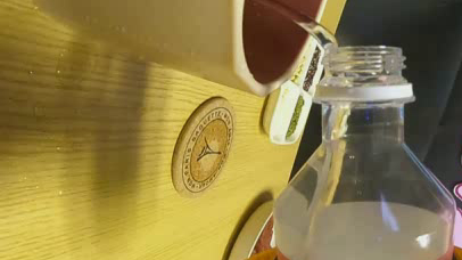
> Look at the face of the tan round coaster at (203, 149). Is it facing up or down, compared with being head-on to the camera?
Down.
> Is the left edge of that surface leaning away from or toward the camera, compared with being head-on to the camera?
Toward.
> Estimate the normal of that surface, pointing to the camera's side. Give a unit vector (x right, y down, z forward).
x=0.87, y=0.27, z=-0.42
